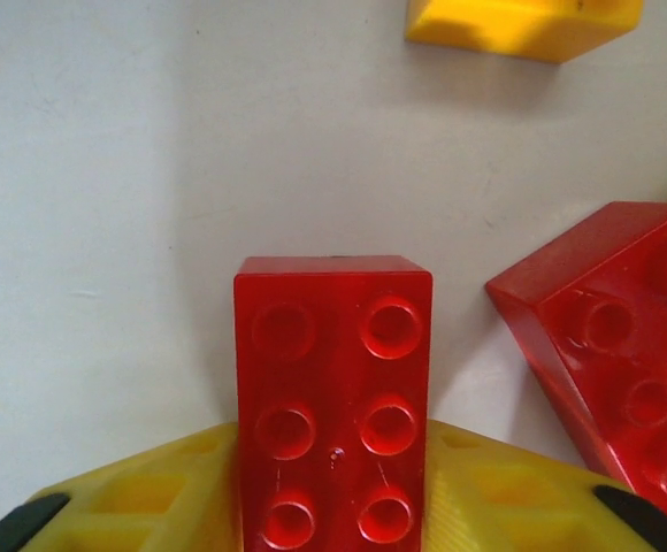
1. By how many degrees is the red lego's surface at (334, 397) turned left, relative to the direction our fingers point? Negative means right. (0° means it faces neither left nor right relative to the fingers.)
-1
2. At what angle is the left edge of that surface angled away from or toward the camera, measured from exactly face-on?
2° toward.
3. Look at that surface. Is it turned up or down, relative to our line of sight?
Down.
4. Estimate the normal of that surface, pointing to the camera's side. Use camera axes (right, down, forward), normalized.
x=0.03, y=0.18, z=-0.98
